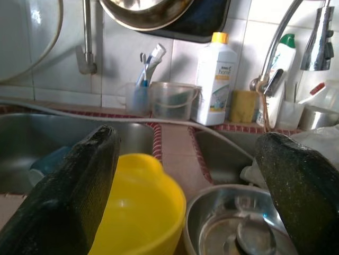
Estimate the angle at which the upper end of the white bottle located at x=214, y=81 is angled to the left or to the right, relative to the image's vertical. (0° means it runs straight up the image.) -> 8° to the right.
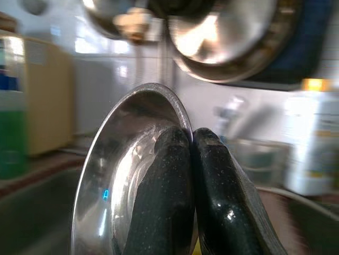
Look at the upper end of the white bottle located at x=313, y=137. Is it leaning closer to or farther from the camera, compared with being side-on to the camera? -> Closer to the camera.
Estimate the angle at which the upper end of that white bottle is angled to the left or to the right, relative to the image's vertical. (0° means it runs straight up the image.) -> 2° to the right.
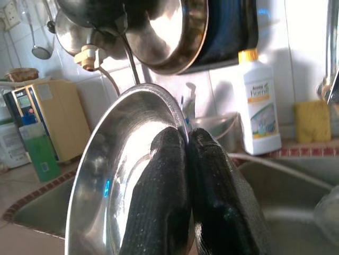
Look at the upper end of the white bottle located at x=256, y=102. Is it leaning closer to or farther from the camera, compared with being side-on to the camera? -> Closer to the camera.
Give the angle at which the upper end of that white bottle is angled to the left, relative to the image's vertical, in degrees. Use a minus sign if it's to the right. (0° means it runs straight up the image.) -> 9
